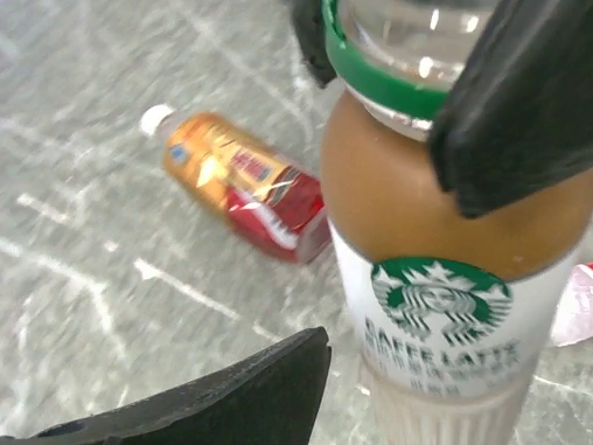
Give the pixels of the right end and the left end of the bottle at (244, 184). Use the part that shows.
(325, 247) and (149, 108)
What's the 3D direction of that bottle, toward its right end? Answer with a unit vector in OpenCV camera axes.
x=0.71, y=0.58, z=-0.40
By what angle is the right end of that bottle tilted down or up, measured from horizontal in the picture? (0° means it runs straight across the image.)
38° down
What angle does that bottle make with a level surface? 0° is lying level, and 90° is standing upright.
1°
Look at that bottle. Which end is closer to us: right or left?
right
